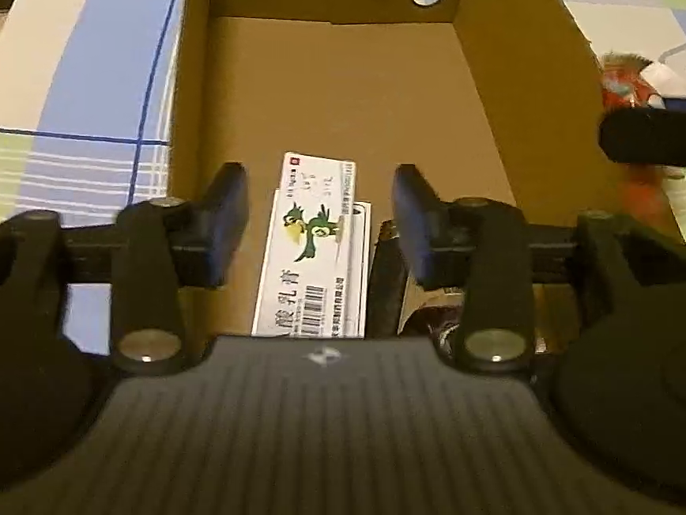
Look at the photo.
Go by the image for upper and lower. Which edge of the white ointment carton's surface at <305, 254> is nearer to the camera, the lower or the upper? lower
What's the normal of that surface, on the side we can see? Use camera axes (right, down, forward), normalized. [0.16, -0.44, -0.88]
